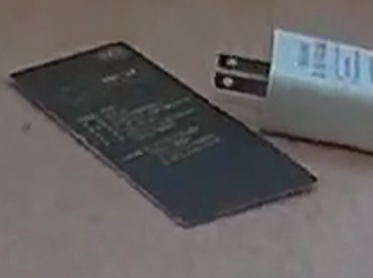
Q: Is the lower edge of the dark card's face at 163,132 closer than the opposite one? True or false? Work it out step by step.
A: Normal (right, down, forward): (0.11, -0.80, -0.58)
Result: True.
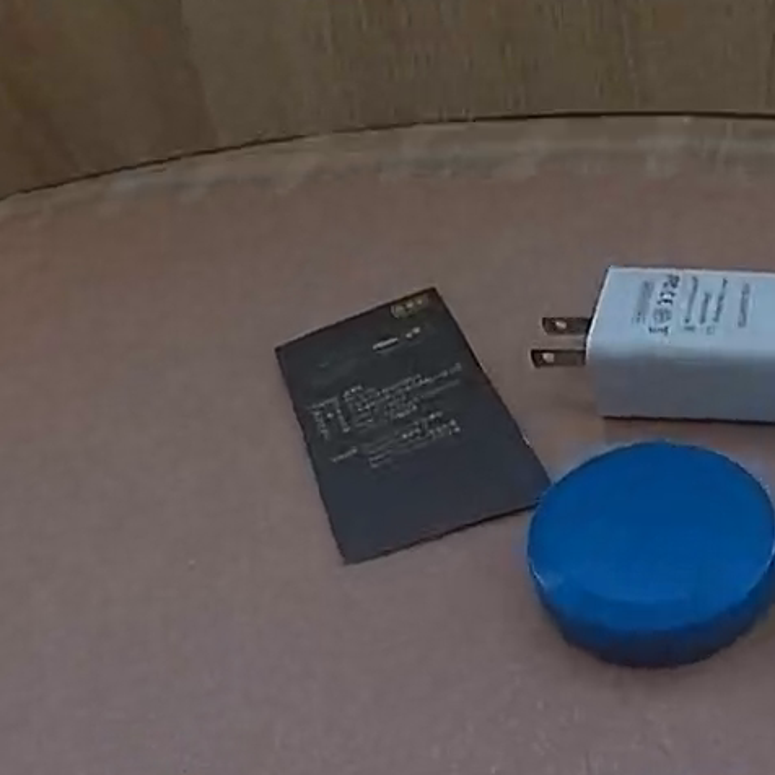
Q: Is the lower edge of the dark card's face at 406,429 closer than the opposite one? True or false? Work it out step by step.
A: Normal (right, down, forward): (-0.31, -0.74, -0.60)
Result: True.
